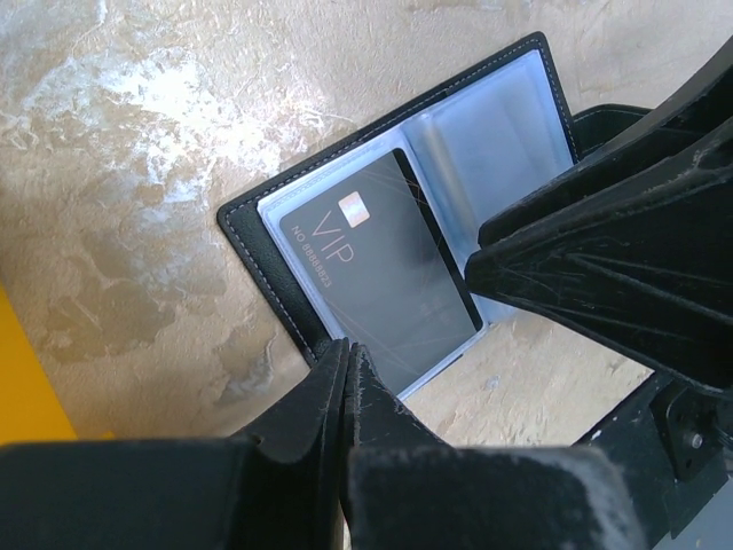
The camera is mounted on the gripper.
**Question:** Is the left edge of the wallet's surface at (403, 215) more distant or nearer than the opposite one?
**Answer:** nearer

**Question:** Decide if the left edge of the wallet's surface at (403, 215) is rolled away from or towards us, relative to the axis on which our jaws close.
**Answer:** towards

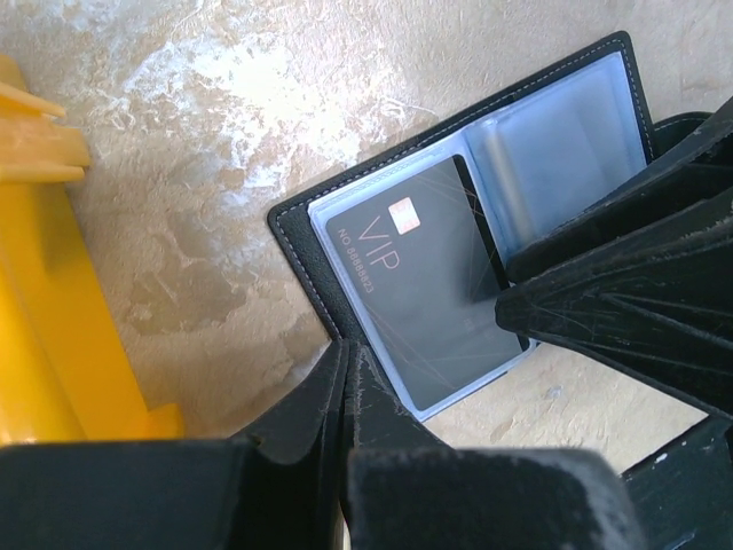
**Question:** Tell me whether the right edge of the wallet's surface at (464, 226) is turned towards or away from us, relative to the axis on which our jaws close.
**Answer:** away

